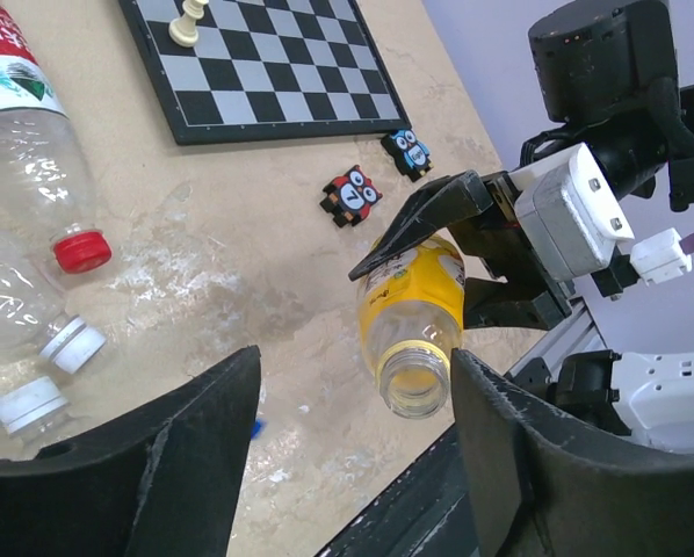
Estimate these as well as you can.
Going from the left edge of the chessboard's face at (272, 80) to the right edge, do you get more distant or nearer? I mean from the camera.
more distant
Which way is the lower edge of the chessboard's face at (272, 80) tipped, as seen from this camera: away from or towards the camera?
towards
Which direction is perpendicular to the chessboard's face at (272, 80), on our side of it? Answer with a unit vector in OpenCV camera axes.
[0.56, -0.30, -0.78]
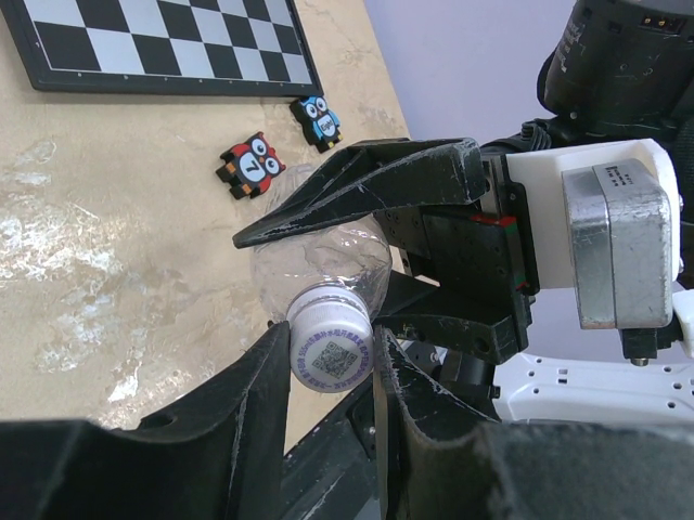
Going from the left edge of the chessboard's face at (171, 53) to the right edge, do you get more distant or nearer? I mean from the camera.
more distant
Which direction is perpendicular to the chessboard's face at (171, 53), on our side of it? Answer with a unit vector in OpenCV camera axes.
[0.73, -0.17, -0.66]
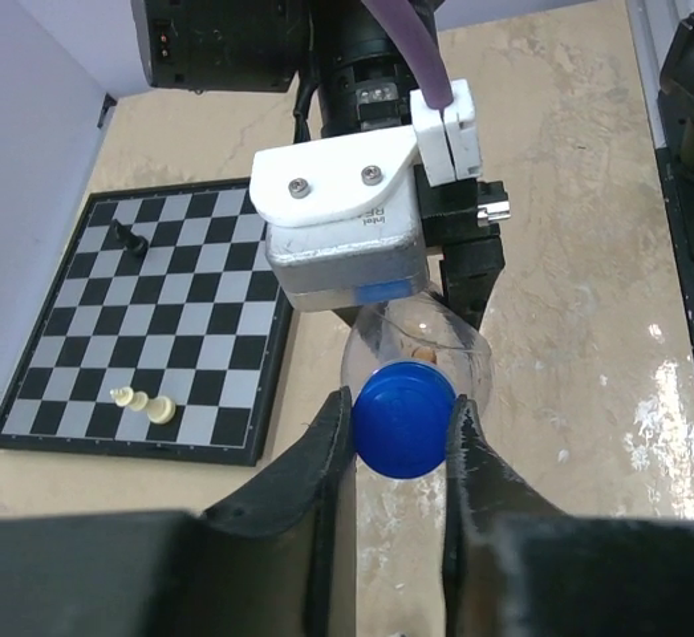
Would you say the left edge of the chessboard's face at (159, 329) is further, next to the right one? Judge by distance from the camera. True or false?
true
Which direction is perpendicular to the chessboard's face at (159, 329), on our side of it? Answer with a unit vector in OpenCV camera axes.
[-0.38, -0.40, -0.83]
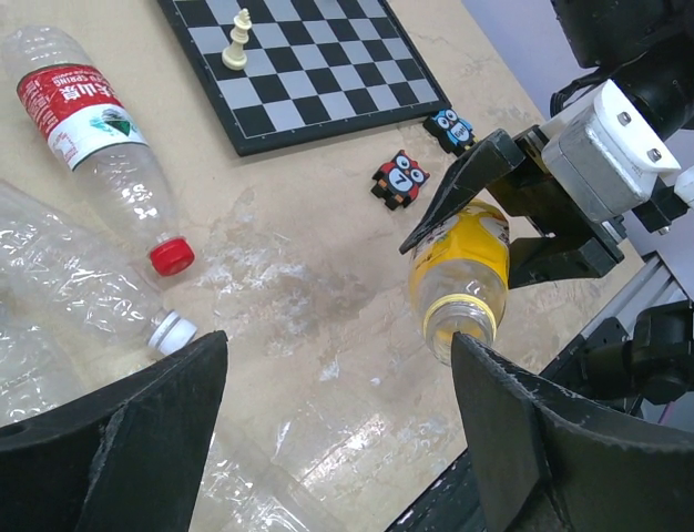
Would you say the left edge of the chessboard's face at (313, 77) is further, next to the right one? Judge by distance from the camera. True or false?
false
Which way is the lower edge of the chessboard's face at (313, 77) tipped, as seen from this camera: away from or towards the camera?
towards
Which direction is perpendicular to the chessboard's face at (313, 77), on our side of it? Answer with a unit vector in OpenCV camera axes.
[0.39, -0.36, -0.85]
